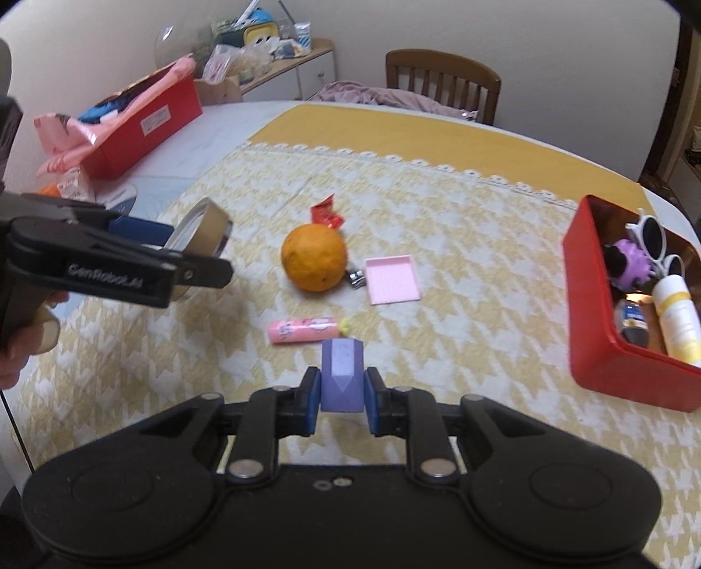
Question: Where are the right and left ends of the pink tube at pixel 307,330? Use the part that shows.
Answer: 347,327 and 267,333

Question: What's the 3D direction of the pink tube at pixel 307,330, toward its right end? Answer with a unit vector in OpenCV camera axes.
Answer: (1.00, -0.08, 0.01)

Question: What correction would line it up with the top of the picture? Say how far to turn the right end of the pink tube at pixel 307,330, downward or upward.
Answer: Turn it downward by 4°.

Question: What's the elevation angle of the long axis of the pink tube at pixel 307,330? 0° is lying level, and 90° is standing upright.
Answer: 1°.

